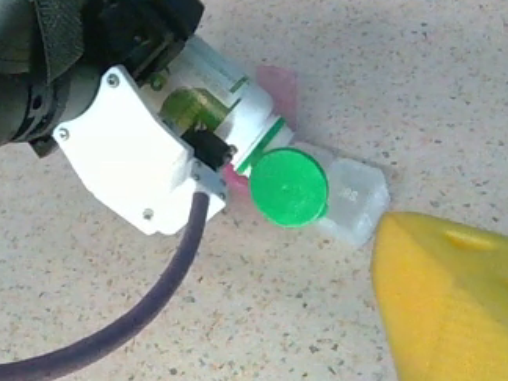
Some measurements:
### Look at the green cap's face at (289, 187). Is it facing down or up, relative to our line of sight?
Down.

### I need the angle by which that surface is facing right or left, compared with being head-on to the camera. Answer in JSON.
{"direction": "left", "degrees": 6}

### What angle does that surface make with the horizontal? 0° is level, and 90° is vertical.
49°.

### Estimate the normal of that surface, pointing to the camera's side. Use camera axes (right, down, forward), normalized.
x=-0.16, y=0.25, z=-0.96

